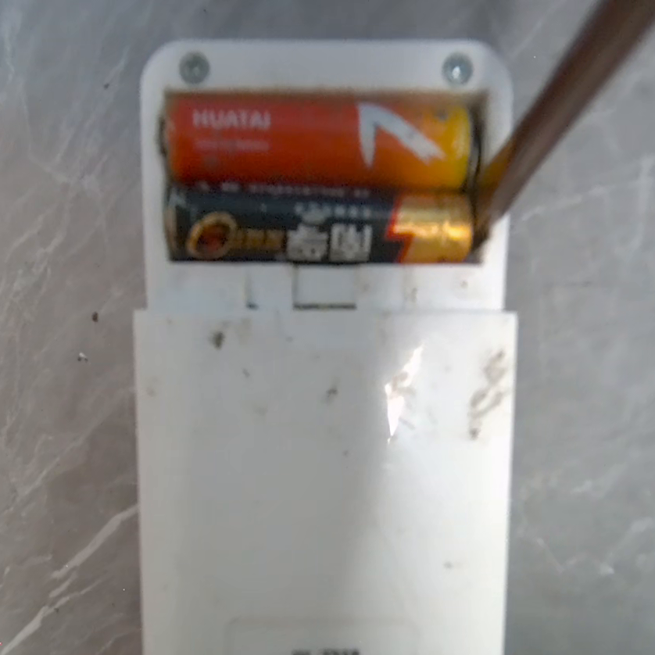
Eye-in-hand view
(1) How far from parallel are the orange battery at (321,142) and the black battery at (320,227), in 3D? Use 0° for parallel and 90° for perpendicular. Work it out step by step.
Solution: Ends: right (478,146); left (163,137)
Axis, left to right (right, down, forward): [1.00, 0.03, 0.00]
Other ends: right (473,230); left (165,224)
Other axis, left to right: [1.00, 0.02, -0.02]
Result: 1 degree
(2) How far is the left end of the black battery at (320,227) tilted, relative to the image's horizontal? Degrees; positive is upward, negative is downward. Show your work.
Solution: Ends: left (165,224); right (473,230)
Result: 1
